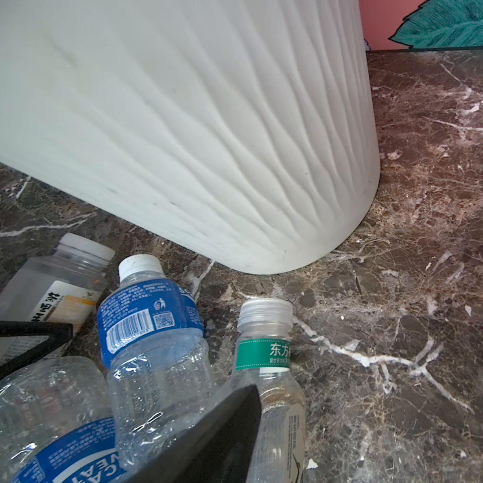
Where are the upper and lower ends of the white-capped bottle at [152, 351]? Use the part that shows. [140, 254] and [166, 457]
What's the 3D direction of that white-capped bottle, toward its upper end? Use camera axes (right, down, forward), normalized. x=-0.23, y=-0.74, z=0.63
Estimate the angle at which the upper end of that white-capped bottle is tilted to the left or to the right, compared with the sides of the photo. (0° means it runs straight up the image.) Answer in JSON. {"direction": "left", "degrees": 7}
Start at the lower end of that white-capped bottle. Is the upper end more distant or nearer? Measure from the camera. More distant
